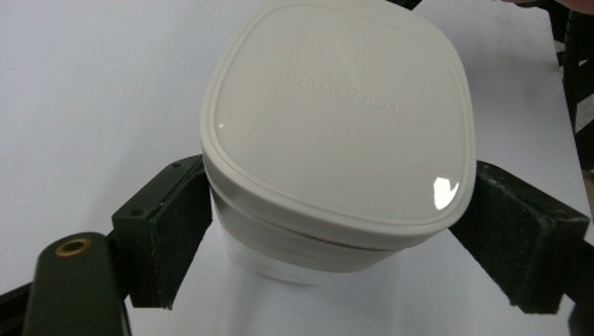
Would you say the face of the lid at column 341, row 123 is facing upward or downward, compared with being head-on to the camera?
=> up
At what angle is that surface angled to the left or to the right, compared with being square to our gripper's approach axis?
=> 13° right
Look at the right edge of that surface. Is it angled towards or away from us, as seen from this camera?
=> away
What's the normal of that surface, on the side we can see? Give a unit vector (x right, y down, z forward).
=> x=0.17, y=-0.40, z=-0.90
